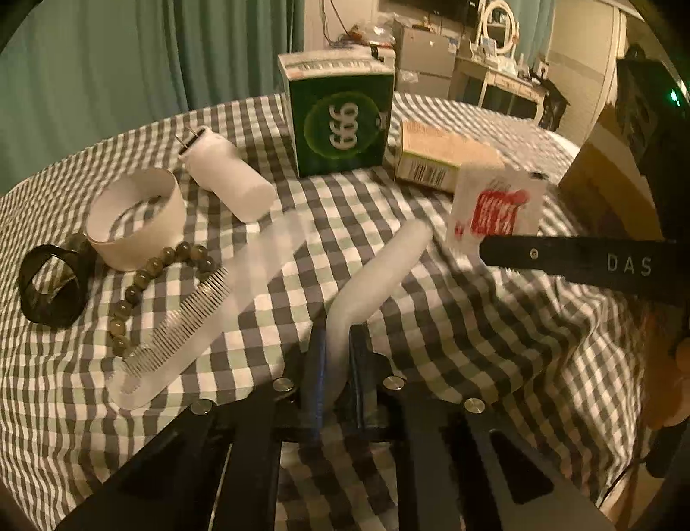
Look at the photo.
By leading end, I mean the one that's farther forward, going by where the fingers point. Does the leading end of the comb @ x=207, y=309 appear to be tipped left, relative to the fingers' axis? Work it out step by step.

Ends: upper x=306, y=217; lower x=120, y=407
Axis, lower to upper (right, down, forward): (0.54, -0.64, 0.55)
Fingers: (-0.05, -0.26, 0.96)
Result: No

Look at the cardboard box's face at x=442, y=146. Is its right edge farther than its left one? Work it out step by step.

Normal (right, down, forward): (0.12, -0.57, -0.81)
Result: Yes

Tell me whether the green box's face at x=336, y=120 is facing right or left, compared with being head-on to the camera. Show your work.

Normal (right, down, forward): (0.28, 0.82, -0.50)
Result: Right

